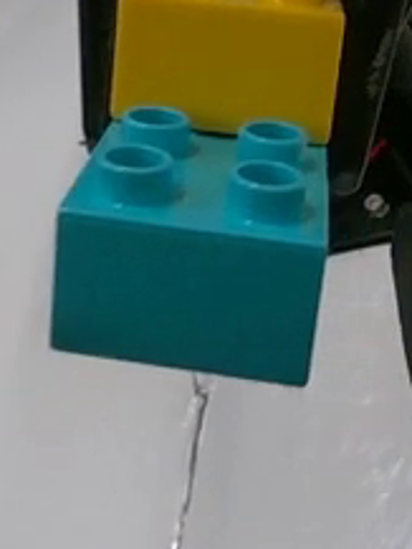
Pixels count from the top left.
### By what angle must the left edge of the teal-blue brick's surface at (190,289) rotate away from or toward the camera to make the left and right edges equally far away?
Turn it toward the camera by 8°.

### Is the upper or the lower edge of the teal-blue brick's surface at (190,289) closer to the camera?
The upper edge.

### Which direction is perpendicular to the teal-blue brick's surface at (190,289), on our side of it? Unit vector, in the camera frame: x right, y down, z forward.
[-0.11, 0.41, -0.90]

